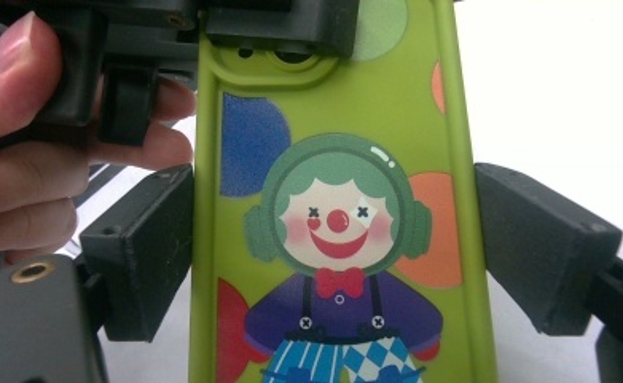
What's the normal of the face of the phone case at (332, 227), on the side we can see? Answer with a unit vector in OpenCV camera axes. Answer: x=-0.03, y=-0.22, z=-0.98
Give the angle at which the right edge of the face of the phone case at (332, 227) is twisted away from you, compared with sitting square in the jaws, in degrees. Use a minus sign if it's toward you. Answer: -3
